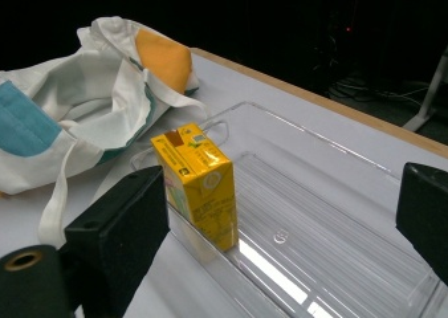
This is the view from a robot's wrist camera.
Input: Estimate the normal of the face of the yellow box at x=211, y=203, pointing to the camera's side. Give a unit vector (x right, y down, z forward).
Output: x=0.51, y=0.51, z=-0.69
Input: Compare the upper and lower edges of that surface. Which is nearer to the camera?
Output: the upper edge
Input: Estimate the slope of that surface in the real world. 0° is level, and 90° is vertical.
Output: 89 deg
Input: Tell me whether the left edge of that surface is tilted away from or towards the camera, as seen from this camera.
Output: towards the camera
